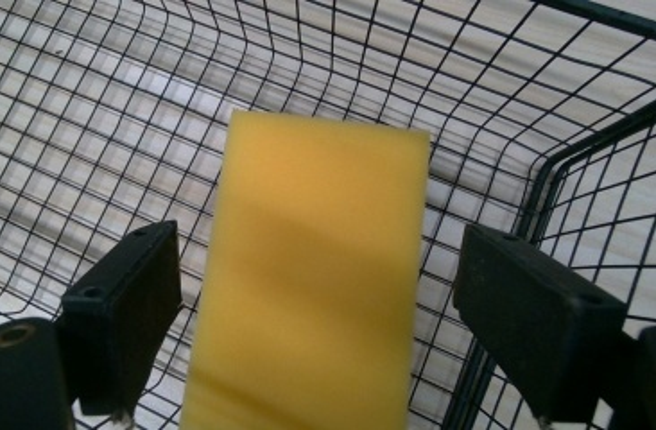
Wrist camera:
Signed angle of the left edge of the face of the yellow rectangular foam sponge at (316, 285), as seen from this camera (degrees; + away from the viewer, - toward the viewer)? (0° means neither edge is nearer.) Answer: -1
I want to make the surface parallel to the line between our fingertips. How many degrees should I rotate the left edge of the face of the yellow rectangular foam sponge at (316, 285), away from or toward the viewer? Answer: turn it 5° toward the viewer
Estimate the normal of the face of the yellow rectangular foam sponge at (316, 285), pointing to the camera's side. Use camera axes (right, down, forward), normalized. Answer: (0.05, -0.18, -0.98)
